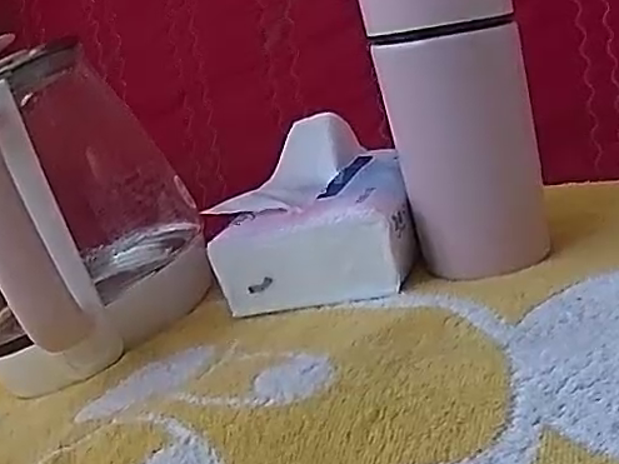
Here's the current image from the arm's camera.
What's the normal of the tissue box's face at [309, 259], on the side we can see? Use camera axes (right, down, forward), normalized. (-0.34, 0.31, -0.89)
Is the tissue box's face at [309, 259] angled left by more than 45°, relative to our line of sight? no
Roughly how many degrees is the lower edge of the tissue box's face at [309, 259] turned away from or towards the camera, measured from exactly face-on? away by 22°
